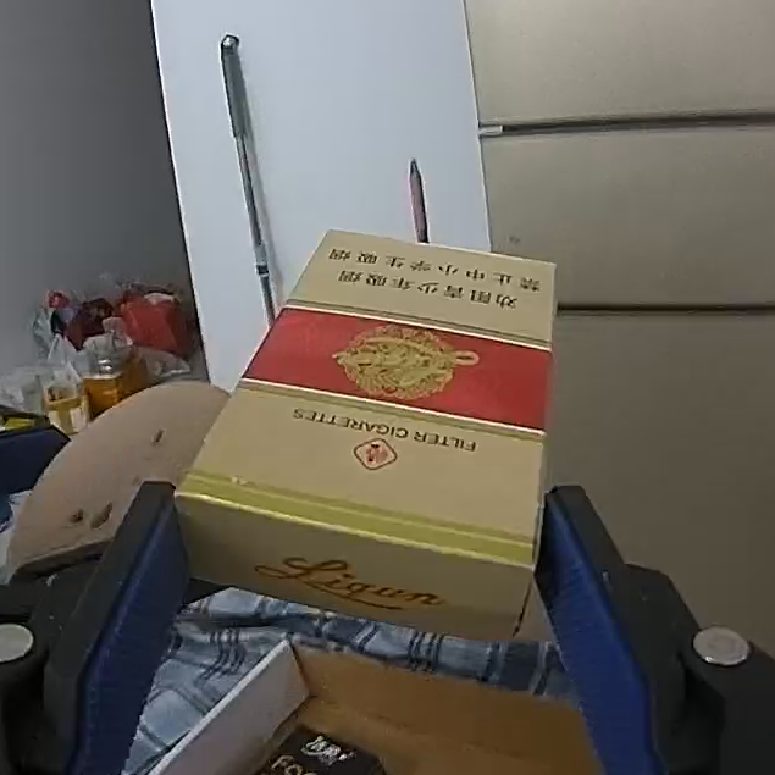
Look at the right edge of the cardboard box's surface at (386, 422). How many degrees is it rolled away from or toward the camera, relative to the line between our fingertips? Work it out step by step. Normal (right, down, forward): x=0.04, y=-0.71, z=-0.70
Line between the fingertips: x=1.00, y=0.00, z=0.05
Result: 0°.
